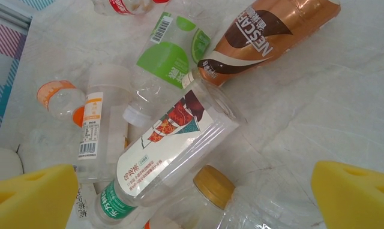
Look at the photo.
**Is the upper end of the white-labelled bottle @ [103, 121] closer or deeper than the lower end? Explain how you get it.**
Ends: upper [109, 64]; lower [96, 183]
Axis, lower to upper (right, down, forward): x=-0.01, y=-0.98, z=0.22
Result: Deeper.

